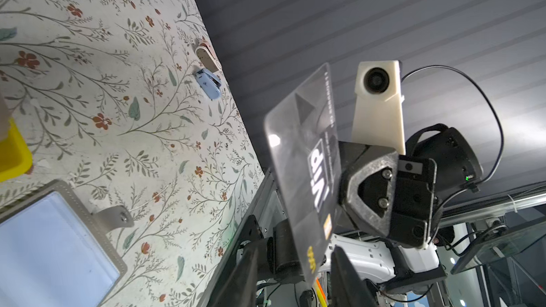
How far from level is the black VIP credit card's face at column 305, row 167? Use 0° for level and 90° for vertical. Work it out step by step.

Normal (right, down, forward): [0.81, 0.14, -0.57]
Up: [0.91, -0.28, -0.31]
Result: 29°

